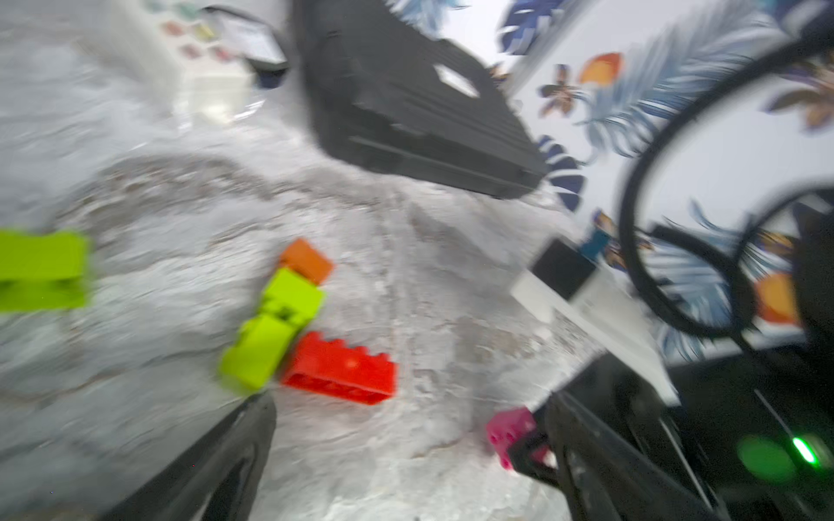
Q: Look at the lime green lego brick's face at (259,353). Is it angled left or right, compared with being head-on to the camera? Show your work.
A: Normal (right, down, forward): (0.56, -0.50, -0.66)
Result: right
